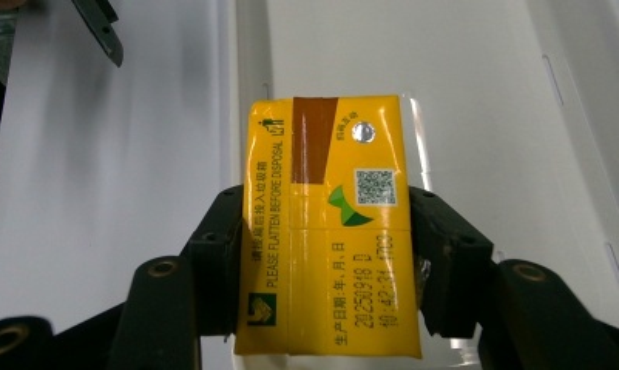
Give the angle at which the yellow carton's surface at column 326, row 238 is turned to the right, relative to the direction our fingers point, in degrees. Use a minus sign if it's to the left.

-1

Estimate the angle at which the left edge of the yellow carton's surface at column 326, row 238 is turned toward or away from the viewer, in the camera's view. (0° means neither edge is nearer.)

6 deg toward

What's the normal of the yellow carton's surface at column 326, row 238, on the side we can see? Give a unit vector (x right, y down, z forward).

x=0.05, y=-0.29, z=-0.96

